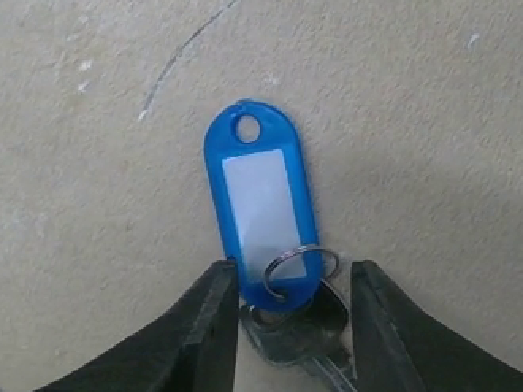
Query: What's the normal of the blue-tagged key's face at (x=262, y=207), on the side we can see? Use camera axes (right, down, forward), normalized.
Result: [-0.14, 0.13, -0.98]
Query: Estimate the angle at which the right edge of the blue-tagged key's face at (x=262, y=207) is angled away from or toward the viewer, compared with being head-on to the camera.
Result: toward by 8°
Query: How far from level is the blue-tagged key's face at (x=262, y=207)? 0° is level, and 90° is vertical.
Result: 5°
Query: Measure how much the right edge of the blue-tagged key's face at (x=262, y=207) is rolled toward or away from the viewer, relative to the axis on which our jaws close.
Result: toward by 5°
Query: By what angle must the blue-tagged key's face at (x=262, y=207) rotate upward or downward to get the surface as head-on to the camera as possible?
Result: turn it up by 9°
